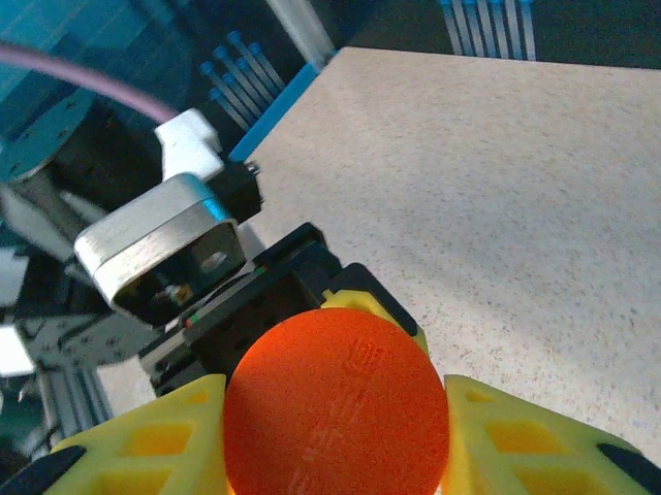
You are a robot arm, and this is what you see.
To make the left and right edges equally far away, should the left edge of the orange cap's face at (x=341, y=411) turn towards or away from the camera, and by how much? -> Turn it 1 deg away from the camera
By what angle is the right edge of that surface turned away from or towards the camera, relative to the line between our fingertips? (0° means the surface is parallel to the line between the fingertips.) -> 1 deg away from the camera
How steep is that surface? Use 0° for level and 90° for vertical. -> 30 deg
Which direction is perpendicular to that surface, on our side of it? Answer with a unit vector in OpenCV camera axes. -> [0.00, -0.46, -0.89]
